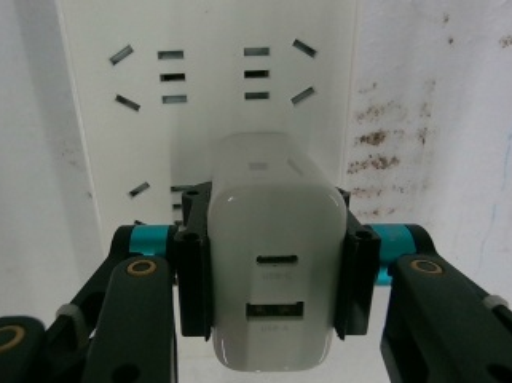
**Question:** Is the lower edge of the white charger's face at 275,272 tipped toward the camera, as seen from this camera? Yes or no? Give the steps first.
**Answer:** Normal (right, down, forward): [0.10, 0.32, -0.94]
Result: No.

